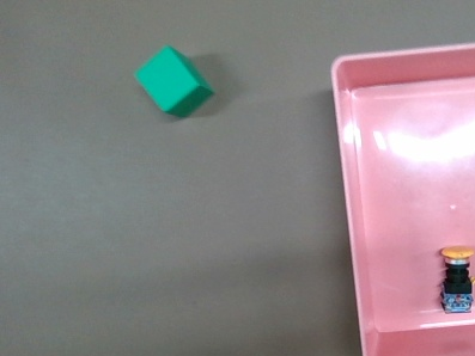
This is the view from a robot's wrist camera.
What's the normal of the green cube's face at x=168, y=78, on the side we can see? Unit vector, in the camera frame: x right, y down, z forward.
[-0.31, 0.05, -0.95]
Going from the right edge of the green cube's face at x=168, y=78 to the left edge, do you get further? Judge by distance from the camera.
Yes.
